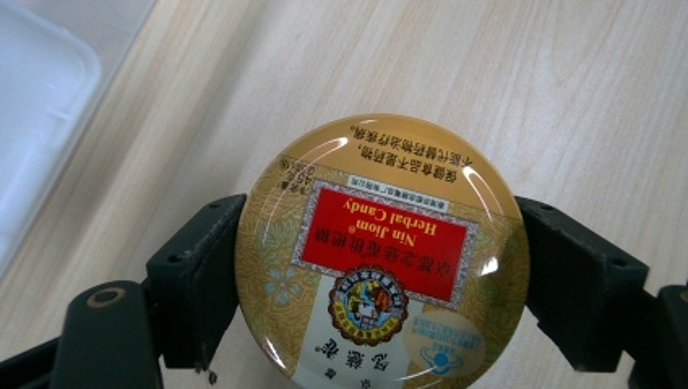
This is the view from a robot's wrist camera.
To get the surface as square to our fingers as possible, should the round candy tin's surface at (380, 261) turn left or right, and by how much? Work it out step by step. Normal (right, down, forward): (-0.01, -0.05, -1.00)
Fingers: (0.00, -0.32, 0.95)
Result: Turn it 1° right.
